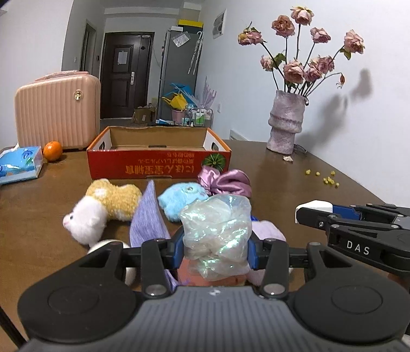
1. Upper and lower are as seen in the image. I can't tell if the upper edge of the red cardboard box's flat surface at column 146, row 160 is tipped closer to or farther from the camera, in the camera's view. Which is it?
closer
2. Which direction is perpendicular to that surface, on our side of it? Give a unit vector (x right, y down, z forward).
[0.22, 0.49, -0.84]
